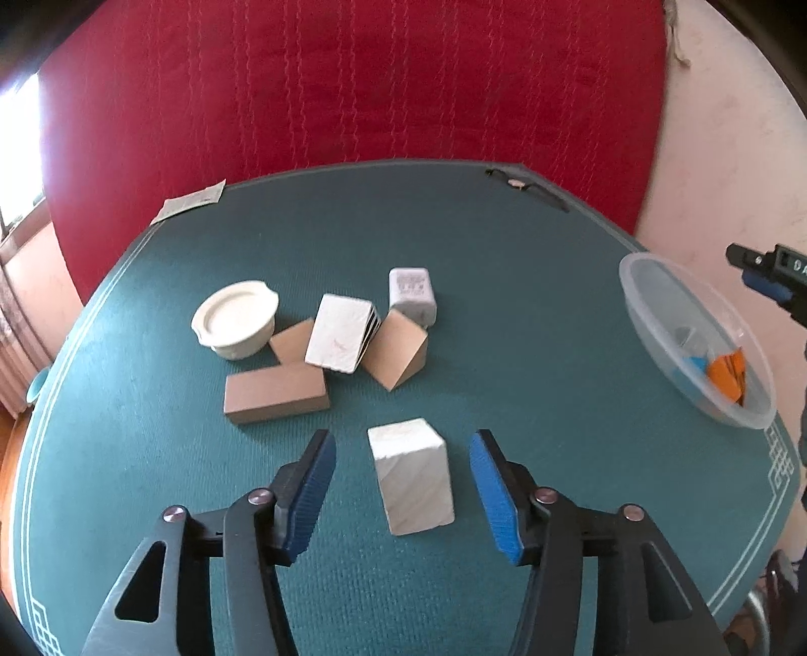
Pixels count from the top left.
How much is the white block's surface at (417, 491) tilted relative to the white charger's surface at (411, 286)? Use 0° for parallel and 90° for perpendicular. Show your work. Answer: Normal (right, down, forward): [0.12, 0.05, -0.99]
Other normal: [0.03, -0.75, -0.67]
Result: 51 degrees.
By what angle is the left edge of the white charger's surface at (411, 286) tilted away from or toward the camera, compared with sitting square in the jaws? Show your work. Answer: Normal (right, down, forward): [0.03, -0.75, -0.67]
Line between the fingertips: [1.00, 0.01, 0.00]
Result: Toward by 2 degrees.
